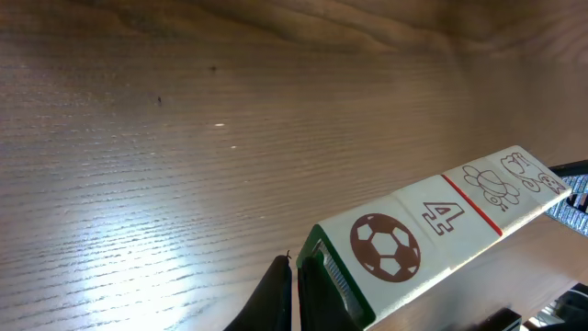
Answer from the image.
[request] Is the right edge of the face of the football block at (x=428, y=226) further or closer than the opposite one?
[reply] Further.
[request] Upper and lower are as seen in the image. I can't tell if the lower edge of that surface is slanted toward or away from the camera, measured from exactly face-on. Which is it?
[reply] Toward the camera.
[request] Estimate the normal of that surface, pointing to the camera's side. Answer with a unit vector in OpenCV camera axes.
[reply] [0.21, -0.68, -0.70]
